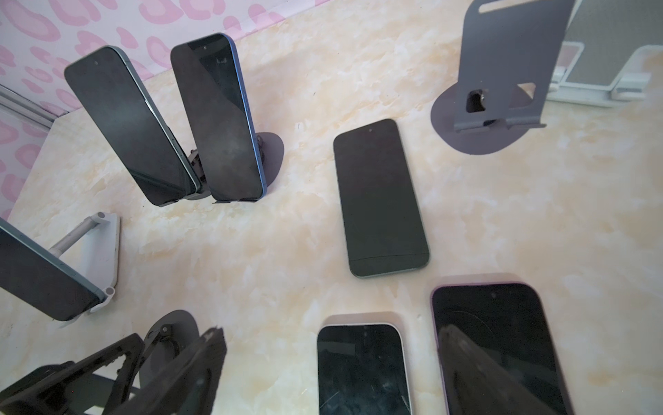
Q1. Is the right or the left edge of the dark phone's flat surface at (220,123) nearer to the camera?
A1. right

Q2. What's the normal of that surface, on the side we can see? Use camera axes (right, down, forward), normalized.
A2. x=-0.24, y=0.36, z=-0.90

